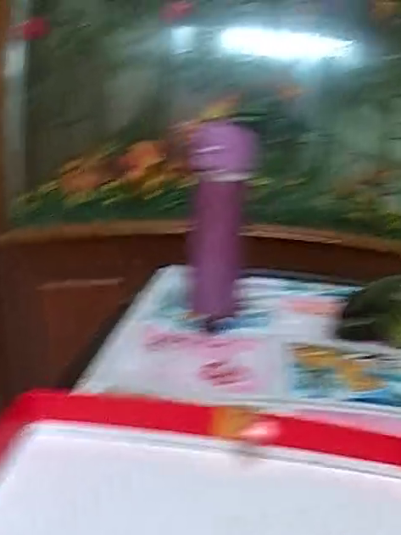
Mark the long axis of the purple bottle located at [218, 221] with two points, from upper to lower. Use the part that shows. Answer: [226, 119] and [212, 326]
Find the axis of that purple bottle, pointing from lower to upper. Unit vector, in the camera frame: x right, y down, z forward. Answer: [0.03, -0.97, -0.25]
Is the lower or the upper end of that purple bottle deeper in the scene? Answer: The lower end
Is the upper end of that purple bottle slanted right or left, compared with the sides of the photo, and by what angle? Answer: Right by 4°
